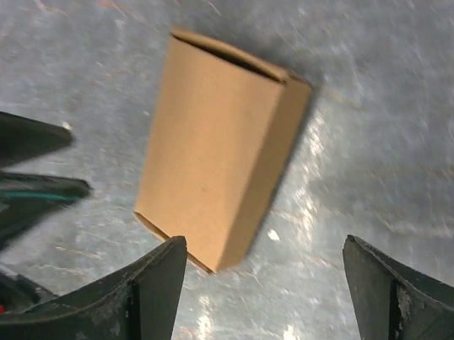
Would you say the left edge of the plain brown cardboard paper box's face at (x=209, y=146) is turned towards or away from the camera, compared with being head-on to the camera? Away
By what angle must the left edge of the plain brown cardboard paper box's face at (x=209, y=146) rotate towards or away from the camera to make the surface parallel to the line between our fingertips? Turn it towards the camera by 29°
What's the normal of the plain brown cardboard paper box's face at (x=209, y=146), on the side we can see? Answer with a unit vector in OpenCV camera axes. x=-0.59, y=0.13, z=-0.80
